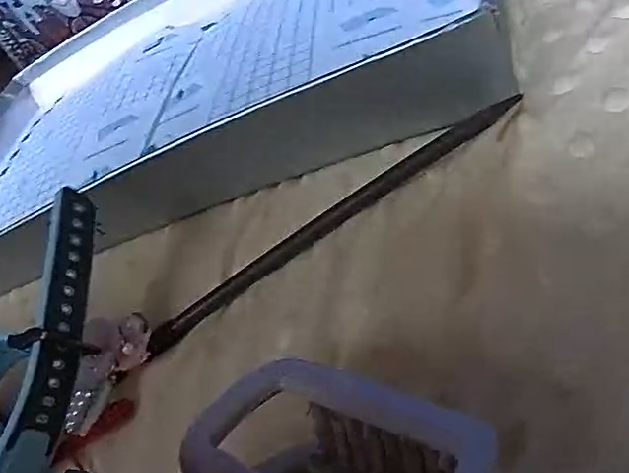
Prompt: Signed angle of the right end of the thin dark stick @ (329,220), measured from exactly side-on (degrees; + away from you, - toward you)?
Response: -3

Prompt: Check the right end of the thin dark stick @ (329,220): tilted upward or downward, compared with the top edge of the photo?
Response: upward

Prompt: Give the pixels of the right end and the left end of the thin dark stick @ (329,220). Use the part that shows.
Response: (519,97) and (144,351)

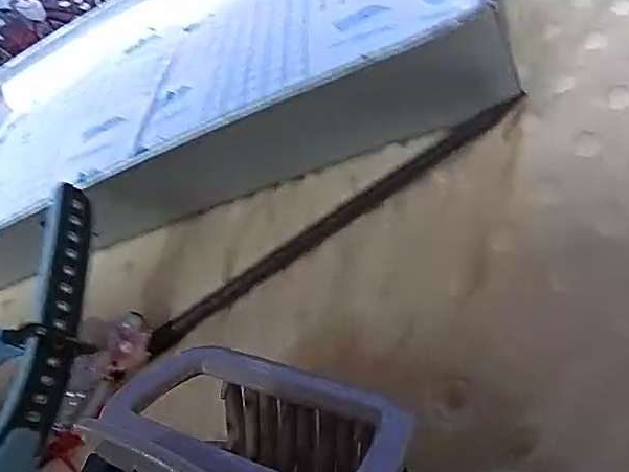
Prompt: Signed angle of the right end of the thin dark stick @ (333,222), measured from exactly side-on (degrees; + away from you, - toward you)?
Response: 0

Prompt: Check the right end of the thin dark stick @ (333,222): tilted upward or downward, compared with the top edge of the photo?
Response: upward

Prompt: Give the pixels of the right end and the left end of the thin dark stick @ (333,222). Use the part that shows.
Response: (520,97) and (146,349)

